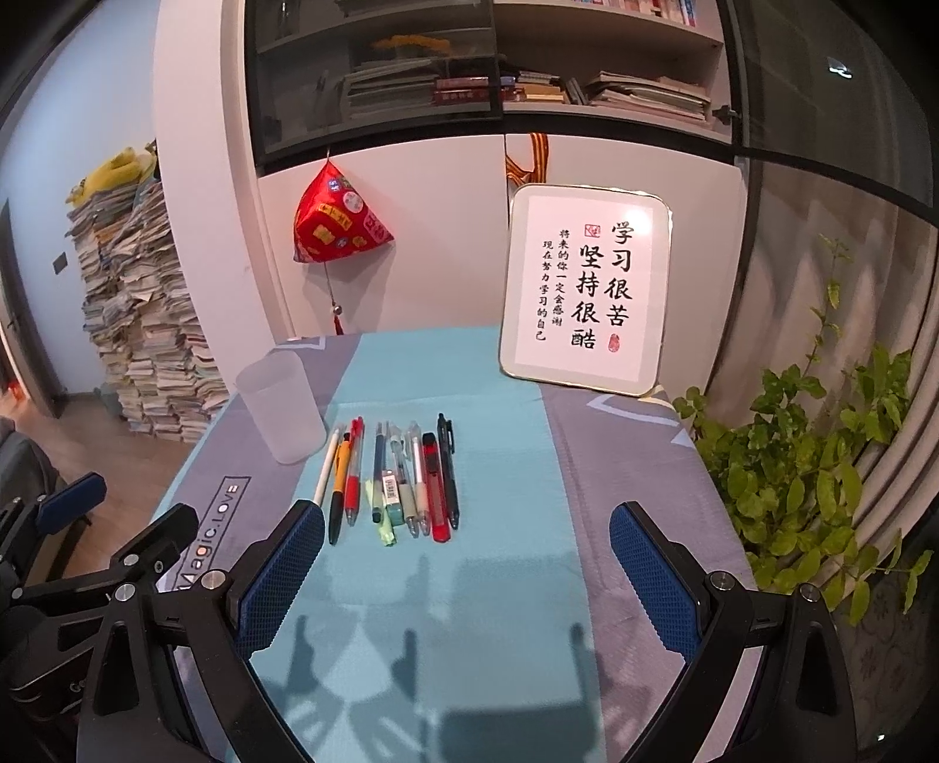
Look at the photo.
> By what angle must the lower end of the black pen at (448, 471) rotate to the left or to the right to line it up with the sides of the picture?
Turn it 6 degrees left
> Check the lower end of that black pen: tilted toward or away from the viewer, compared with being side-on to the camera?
Toward
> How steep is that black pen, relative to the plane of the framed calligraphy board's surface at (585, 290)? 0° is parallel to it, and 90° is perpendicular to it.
54 degrees
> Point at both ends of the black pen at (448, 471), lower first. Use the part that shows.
(454, 529) and (442, 413)
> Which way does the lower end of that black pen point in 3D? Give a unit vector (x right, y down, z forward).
[0.11, 0.55, -0.82]
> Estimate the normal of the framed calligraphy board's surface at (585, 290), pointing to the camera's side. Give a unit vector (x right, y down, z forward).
[-0.33, 0.15, -0.93]
